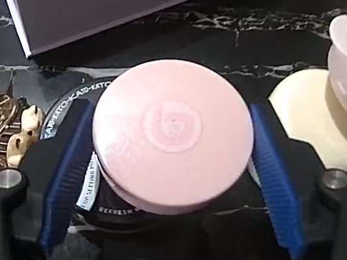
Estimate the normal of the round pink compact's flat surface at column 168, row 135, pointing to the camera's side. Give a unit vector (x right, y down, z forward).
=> (0.10, -0.34, -0.94)
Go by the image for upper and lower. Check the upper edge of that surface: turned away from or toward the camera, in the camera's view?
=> Away
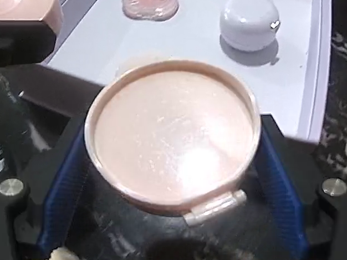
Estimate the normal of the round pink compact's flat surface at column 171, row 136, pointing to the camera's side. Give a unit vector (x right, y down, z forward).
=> (-0.07, -0.50, -0.86)
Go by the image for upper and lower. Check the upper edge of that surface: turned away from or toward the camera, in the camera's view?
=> Away
